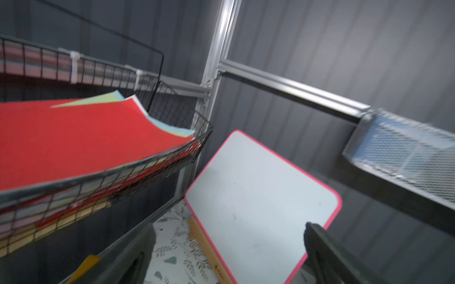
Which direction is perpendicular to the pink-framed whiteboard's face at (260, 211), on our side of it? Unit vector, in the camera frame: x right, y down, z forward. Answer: (-0.49, -0.44, -0.76)
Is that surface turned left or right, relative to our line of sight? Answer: left
